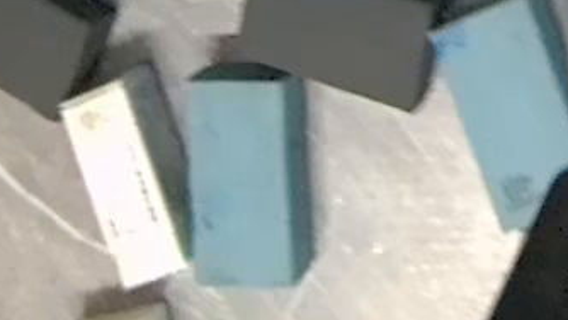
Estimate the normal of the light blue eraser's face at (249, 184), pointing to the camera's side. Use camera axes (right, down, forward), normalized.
(-0.48, 0.39, -0.79)
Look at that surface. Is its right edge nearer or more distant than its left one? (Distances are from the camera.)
nearer
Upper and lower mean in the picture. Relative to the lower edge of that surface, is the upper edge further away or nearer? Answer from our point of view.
nearer
